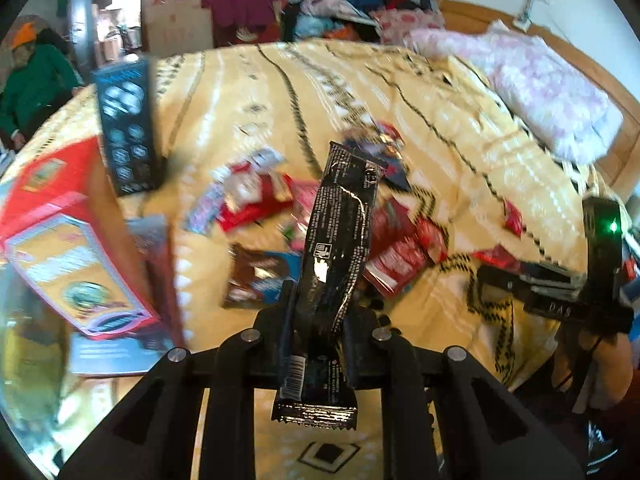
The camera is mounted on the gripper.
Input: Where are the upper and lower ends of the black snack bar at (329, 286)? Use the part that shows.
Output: (350, 144) and (304, 425)
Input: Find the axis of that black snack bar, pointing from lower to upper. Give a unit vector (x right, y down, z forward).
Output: x=0.17, y=-0.94, z=0.30
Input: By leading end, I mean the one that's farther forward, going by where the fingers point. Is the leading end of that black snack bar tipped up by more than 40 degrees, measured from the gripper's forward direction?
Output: yes
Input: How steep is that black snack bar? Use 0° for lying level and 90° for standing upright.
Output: 19 degrees
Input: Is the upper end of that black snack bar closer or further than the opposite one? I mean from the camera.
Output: further
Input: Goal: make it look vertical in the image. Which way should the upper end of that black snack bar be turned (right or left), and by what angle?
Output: turn it 9 degrees left
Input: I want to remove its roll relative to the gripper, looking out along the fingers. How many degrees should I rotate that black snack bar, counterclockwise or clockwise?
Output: turn it 12 degrees counterclockwise
